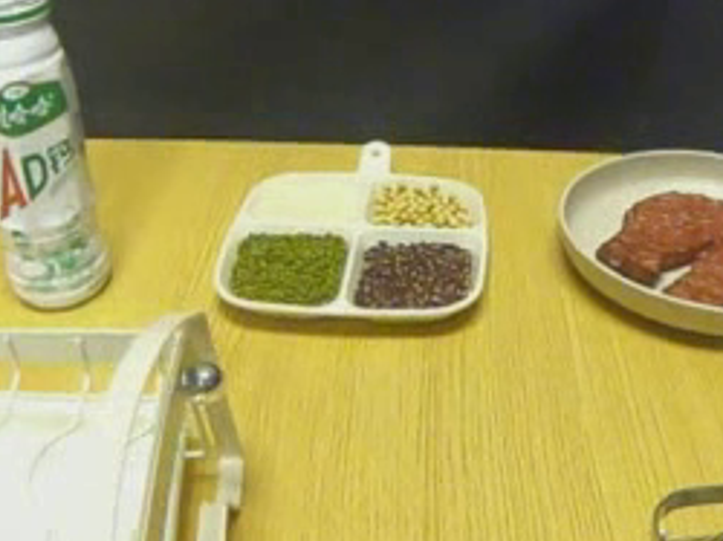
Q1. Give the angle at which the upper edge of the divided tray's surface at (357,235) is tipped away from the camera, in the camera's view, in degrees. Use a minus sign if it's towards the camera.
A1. 55

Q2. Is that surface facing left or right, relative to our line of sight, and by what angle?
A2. 2 degrees left

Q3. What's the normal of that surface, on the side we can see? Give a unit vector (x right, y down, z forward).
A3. x=-0.02, y=-0.80, z=-0.61

